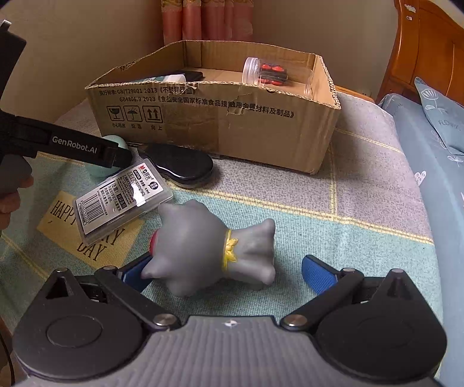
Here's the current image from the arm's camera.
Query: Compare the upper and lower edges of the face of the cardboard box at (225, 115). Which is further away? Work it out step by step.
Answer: Normal (right, down, forward): [-0.25, 0.73, -0.64]
Result: lower
